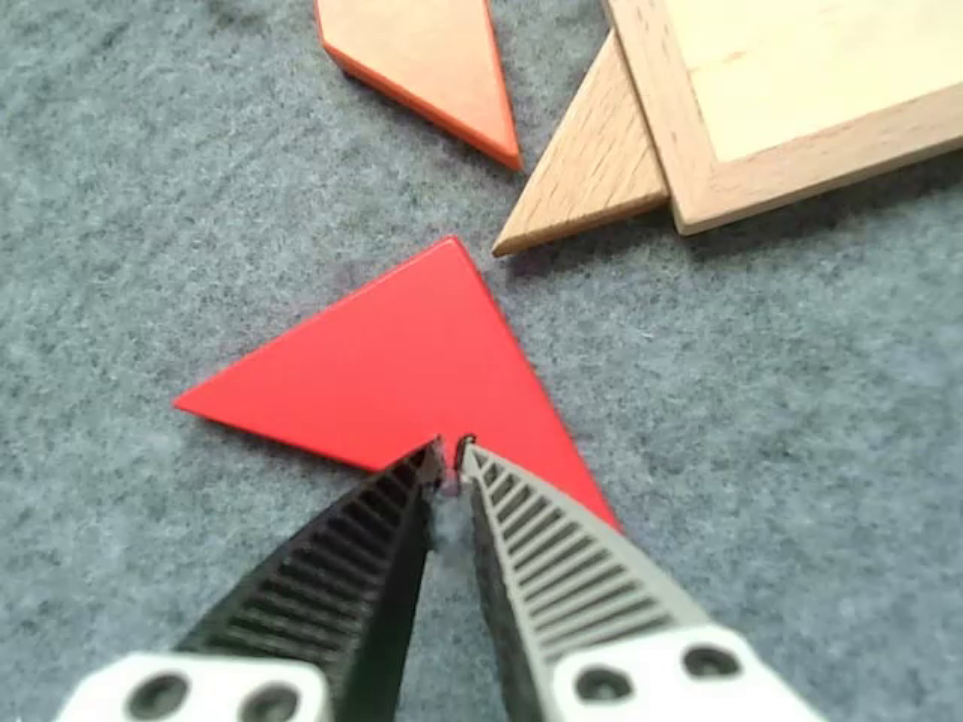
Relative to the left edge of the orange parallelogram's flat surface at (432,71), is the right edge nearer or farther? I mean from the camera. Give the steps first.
Normal (right, down, forward): x=-0.20, y=-0.05, z=-0.98
Result: Nearer

